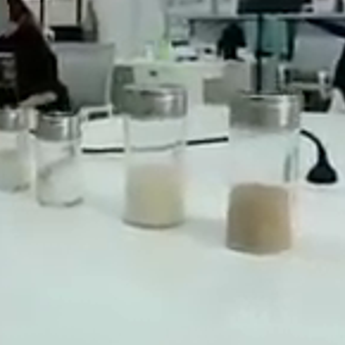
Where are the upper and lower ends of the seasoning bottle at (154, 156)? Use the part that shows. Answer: (155, 85) and (155, 226)
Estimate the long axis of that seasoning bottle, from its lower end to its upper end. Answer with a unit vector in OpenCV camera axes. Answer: x=0.00, y=-0.97, z=-0.25
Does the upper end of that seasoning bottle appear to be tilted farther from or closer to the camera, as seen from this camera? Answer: Closer.
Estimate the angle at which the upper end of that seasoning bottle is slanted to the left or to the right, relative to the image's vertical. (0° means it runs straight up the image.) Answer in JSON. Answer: {"direction": "none", "degrees": 0}
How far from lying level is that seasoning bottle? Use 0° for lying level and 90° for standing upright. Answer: 90°.
